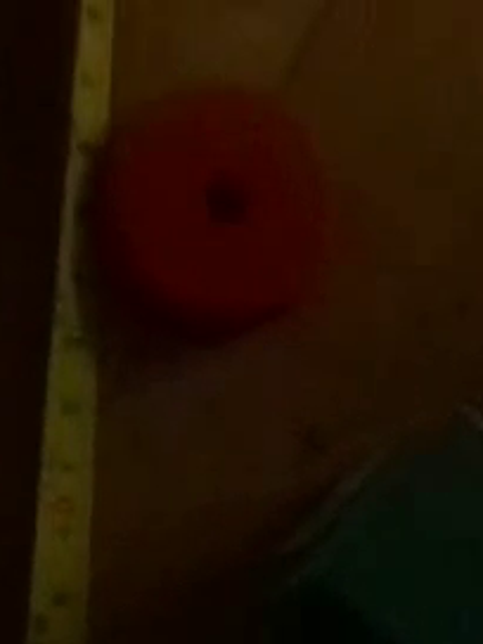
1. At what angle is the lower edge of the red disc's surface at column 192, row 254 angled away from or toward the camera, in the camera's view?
16 degrees toward.
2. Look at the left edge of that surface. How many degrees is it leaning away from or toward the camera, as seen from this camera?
10 degrees toward.
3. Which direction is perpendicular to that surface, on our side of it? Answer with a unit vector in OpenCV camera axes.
x=0.20, y=-0.24, z=-0.95
